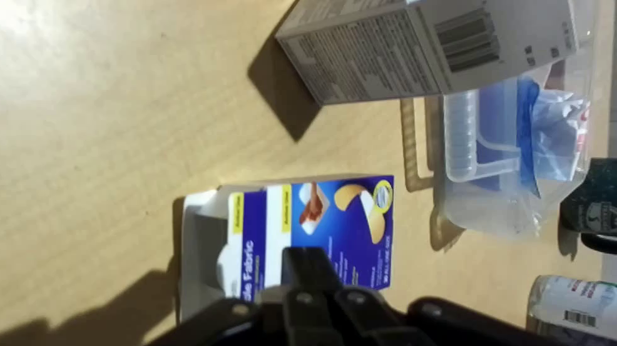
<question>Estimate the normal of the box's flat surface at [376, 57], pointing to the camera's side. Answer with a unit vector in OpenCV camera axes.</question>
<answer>[-0.43, 0.77, -0.46]</answer>
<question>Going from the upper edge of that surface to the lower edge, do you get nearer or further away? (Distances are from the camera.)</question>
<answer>further away</answer>
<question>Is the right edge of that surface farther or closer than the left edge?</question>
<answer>closer</answer>
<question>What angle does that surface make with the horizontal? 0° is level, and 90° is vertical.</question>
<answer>89 deg</answer>
